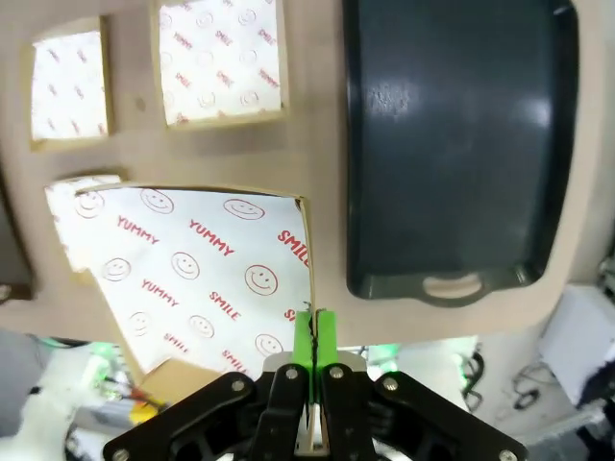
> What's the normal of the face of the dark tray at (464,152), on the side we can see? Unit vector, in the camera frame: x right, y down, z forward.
x=0.01, y=0.43, z=-0.90
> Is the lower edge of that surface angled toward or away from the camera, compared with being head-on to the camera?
Away
